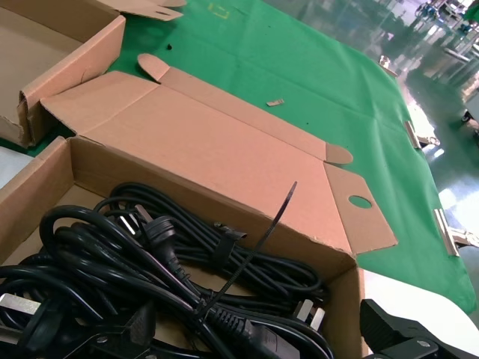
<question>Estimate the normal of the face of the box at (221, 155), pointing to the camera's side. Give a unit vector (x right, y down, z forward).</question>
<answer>x=0.41, y=-0.76, z=-0.51</answer>
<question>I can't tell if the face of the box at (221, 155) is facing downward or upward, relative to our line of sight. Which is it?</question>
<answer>up</answer>
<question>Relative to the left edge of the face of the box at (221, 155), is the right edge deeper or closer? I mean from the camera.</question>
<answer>deeper</answer>
